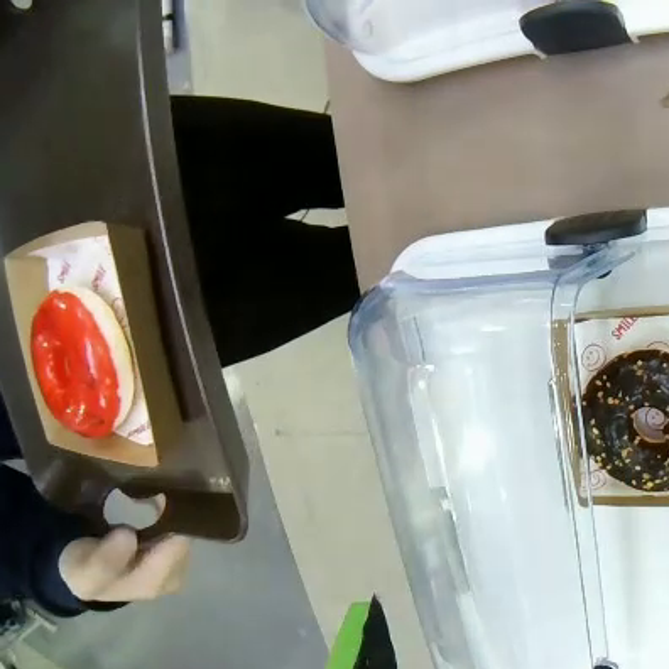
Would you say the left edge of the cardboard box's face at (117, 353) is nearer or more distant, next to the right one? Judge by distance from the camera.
More distant.
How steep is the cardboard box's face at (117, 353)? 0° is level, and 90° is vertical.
10°.
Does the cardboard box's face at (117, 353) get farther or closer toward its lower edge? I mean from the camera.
Farther.
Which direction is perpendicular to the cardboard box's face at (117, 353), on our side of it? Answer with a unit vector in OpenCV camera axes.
[-0.41, 0.32, -0.85]
